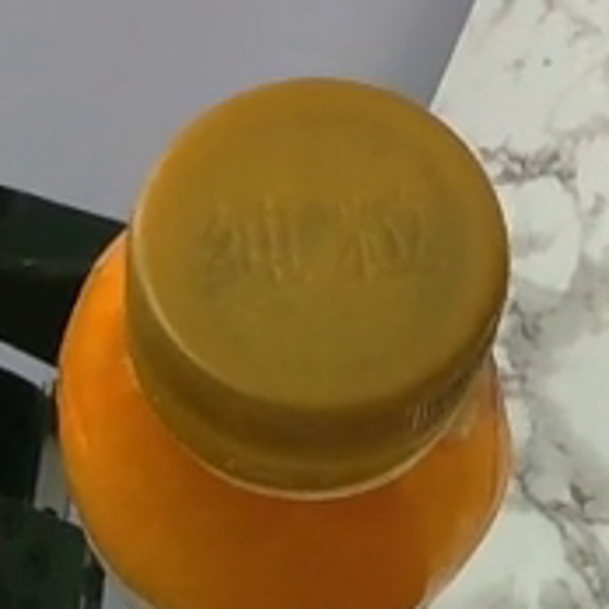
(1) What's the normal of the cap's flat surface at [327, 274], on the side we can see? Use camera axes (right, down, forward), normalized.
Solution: x=0.01, y=-0.36, z=-0.93
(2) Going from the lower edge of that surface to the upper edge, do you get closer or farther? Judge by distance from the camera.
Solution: farther
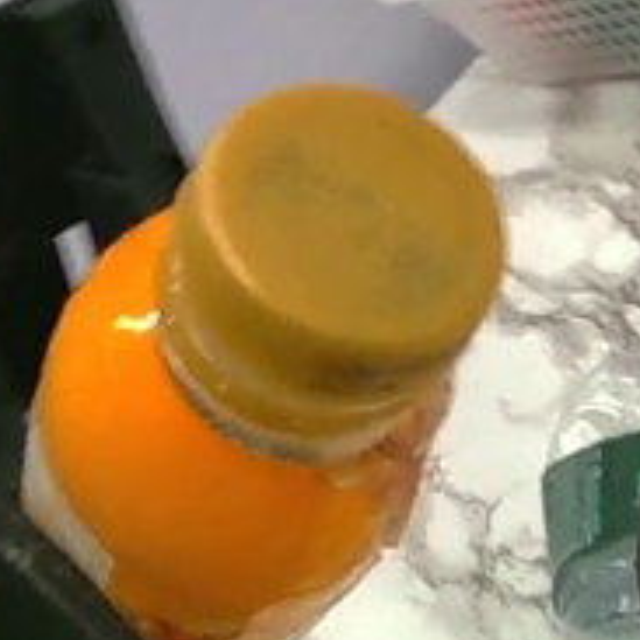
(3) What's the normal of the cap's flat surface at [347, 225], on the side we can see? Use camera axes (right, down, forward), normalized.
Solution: x=0.24, y=-0.51, z=-0.83
